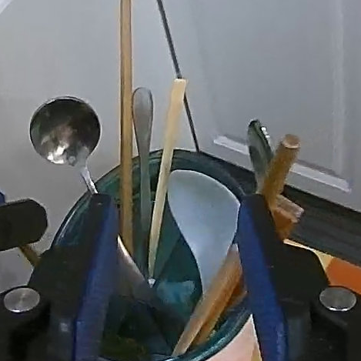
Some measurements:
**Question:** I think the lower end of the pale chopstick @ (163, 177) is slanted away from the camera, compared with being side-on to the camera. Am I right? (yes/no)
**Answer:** Yes

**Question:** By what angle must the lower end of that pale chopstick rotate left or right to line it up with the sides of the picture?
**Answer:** Turn it 9 deg right

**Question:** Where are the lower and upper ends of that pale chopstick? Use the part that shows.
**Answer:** (147, 276) and (179, 78)

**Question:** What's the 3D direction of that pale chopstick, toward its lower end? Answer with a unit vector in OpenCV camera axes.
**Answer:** x=-0.15, y=0.89, z=0.42

